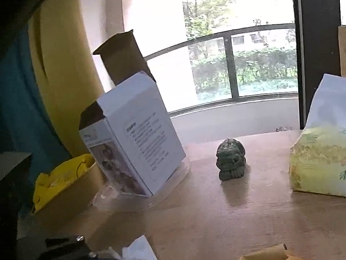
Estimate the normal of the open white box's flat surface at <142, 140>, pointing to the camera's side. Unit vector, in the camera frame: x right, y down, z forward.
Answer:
[0.69, -0.06, -0.72]
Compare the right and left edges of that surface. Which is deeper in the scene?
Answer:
Right.
